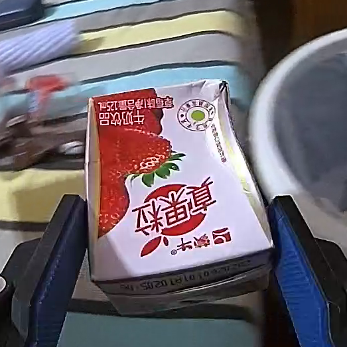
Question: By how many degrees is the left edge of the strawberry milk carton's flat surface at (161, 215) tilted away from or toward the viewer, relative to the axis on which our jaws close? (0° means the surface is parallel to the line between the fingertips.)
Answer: 7° away

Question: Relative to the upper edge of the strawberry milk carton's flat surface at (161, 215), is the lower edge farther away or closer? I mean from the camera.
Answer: Closer

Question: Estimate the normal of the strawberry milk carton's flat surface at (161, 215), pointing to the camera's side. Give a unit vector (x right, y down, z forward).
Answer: x=-0.11, y=-0.61, z=-0.79

